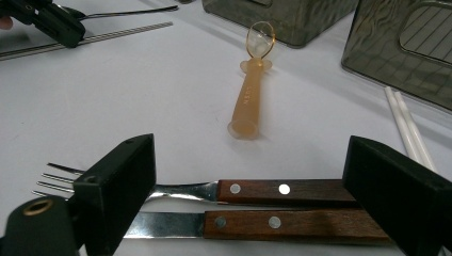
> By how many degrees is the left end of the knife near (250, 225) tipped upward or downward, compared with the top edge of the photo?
0°
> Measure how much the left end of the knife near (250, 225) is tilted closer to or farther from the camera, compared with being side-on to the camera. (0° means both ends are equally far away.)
5° farther from the camera
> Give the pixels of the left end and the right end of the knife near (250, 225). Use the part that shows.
(126, 225) and (386, 225)
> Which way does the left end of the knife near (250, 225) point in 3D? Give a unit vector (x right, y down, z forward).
[-0.99, 0.06, 0.15]
